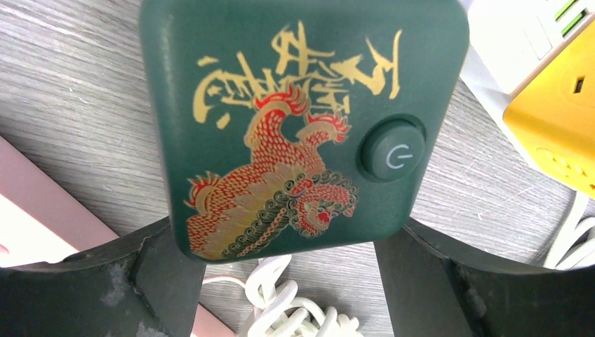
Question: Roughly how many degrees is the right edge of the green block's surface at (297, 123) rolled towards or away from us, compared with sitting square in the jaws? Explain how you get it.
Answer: Normal (right, down, forward): [0.20, 0.53, -0.82]
Line between the fingertips: [1.00, 0.01, 0.00]
Result: 12 degrees away

